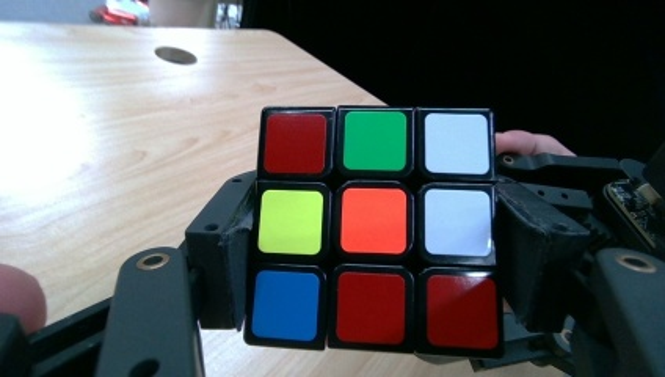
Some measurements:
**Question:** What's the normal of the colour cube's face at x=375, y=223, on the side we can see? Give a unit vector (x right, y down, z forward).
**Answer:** (-0.12, -0.18, -0.98)

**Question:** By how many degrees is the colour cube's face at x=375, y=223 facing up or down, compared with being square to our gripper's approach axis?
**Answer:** Up by 29°

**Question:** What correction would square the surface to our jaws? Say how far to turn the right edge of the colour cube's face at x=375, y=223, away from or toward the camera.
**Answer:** Turn it away from the camera by 7°

